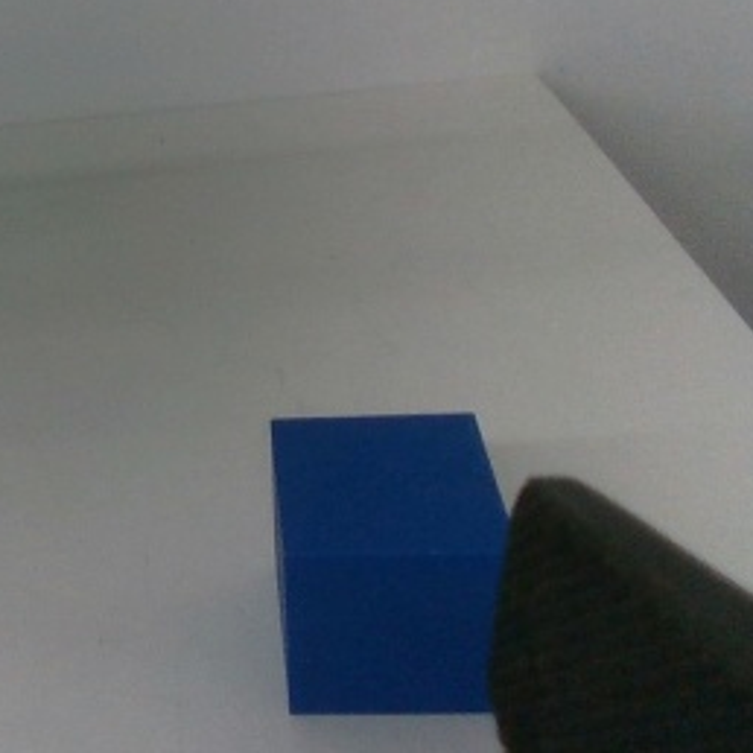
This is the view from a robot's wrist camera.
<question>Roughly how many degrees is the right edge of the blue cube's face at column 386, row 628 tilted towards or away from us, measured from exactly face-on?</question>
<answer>7 deg away</answer>
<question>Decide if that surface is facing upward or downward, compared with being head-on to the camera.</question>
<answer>Down</answer>
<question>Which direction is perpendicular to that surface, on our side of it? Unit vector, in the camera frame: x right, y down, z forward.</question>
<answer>[0.10, 0.63, -0.77]</answer>
